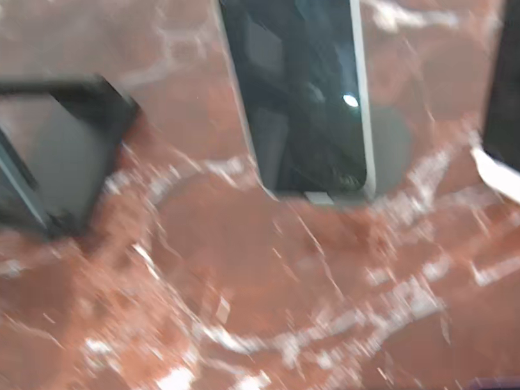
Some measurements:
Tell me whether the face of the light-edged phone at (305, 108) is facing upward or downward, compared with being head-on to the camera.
Down.
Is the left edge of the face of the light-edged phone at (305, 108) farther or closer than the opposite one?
Farther.
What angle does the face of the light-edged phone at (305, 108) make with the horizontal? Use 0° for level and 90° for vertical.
56 deg.
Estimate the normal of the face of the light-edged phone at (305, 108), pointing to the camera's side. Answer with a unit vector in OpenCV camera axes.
x=-0.45, y=0.34, z=-0.83
